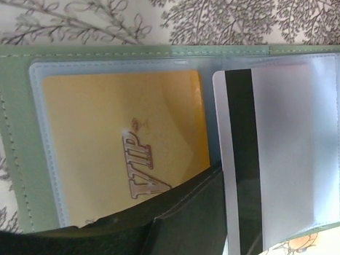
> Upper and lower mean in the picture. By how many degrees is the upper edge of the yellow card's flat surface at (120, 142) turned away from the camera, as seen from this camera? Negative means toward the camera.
-13
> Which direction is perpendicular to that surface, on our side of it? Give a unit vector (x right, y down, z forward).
[-0.04, 0.19, -0.98]
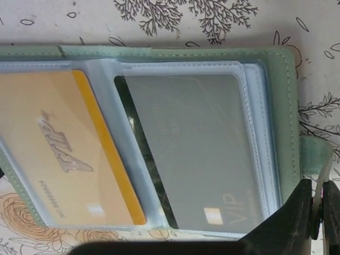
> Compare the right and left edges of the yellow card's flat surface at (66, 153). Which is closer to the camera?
Right
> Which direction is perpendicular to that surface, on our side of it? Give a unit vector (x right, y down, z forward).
[-0.46, 0.42, -0.78]
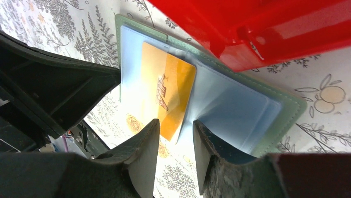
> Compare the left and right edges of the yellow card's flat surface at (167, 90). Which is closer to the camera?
Right
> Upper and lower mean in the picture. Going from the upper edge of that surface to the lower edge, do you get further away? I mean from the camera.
Yes
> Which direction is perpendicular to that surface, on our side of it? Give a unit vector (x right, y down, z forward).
[-0.58, 0.38, -0.72]
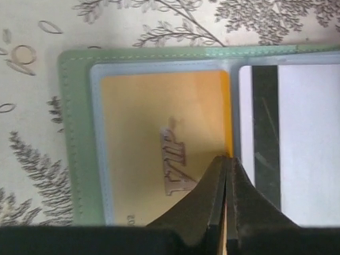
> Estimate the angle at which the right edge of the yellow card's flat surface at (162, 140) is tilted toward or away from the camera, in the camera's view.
5° away
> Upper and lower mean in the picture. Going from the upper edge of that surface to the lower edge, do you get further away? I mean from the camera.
Yes
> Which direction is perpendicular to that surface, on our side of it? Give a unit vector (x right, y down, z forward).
[0.12, 0.11, -0.99]
